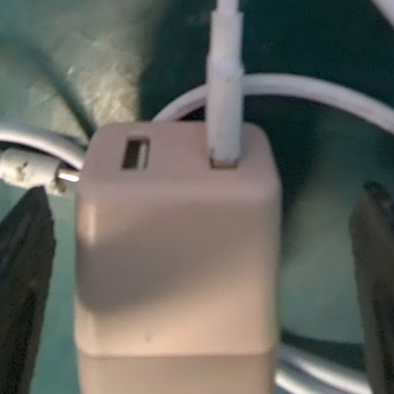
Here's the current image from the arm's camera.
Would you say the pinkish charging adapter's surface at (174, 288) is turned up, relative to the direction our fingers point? Yes.
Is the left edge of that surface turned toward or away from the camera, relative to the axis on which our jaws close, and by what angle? 0°.
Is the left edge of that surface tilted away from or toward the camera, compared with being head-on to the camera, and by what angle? 3° away.
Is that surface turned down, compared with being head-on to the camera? Yes.
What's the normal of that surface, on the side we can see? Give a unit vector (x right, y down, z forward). (0.01, 0.53, -0.85)
